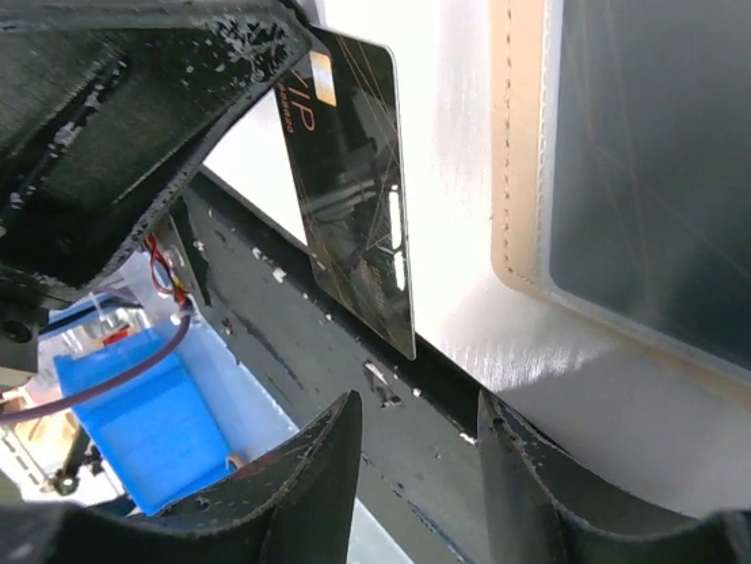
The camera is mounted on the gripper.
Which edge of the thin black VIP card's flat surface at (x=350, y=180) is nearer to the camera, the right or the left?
The right edge.
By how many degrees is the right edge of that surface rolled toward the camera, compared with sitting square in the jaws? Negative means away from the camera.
48
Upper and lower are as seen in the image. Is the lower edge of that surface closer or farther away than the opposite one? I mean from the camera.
Farther away.
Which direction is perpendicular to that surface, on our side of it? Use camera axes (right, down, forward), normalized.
(-0.79, 0.43, -0.43)
